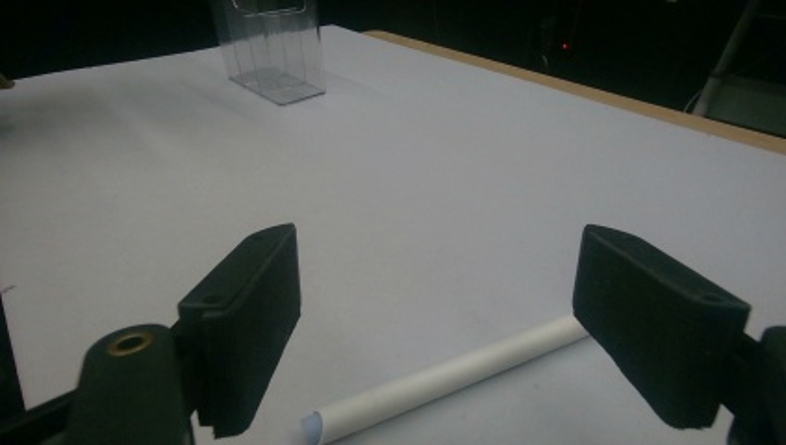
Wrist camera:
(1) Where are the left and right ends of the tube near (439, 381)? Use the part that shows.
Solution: (292, 437) and (583, 324)
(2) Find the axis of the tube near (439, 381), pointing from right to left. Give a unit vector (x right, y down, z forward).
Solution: (-0.92, 0.22, -0.32)
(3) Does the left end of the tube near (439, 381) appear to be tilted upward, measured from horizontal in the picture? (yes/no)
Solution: No
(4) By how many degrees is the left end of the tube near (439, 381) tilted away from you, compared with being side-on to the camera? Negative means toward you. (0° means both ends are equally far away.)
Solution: -21
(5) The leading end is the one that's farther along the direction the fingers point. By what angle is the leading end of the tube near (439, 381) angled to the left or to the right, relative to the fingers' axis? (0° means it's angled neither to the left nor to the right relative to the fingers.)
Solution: To the right by 68 degrees
